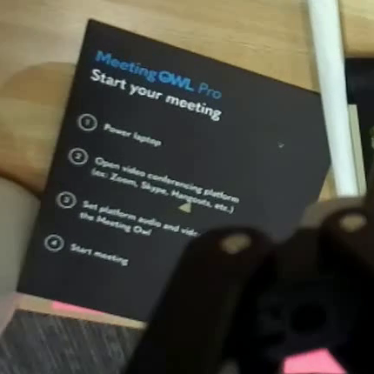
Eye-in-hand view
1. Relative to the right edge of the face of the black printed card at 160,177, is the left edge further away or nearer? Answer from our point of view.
Further away
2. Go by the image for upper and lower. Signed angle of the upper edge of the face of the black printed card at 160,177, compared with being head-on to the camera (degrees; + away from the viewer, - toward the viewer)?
-22
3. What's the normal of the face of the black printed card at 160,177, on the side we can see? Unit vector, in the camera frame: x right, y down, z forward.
[-0.25, 0.37, -0.90]
